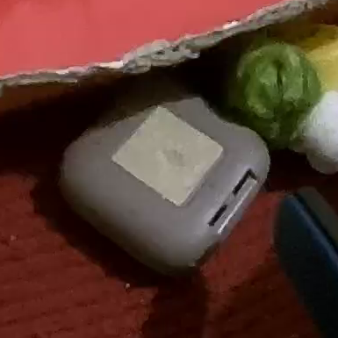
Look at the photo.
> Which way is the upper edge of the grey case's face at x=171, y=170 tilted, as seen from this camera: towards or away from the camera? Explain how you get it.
Normal (right, down, forward): [0.07, -0.47, -0.88]
Result: Away.
